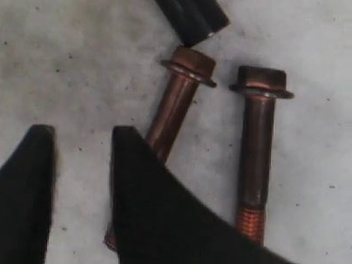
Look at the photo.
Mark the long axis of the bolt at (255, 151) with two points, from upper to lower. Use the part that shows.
(260, 67) and (250, 241)
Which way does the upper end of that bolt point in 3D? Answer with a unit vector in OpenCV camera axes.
(0.08, -0.98, -0.20)
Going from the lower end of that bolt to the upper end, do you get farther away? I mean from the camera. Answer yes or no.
No.
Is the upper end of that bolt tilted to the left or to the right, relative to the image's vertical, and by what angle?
3° to the right.
